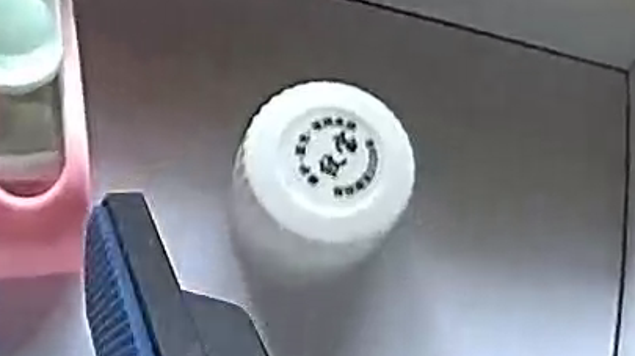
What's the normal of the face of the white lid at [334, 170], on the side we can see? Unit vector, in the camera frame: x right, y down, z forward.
[0.20, -0.39, -0.90]
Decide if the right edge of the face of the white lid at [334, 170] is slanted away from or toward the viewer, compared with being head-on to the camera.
away
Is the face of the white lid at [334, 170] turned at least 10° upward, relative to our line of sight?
yes
